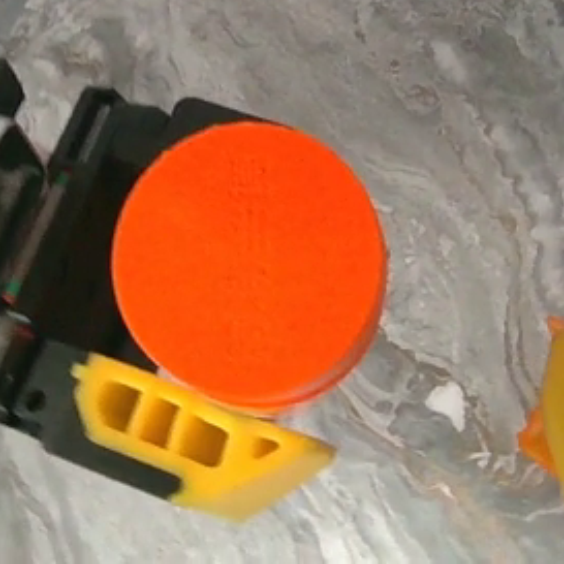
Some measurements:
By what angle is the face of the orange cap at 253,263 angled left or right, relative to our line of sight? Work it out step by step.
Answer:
Normal (right, down, forward): x=-0.02, y=-0.11, z=-0.99
Result: left by 3 degrees
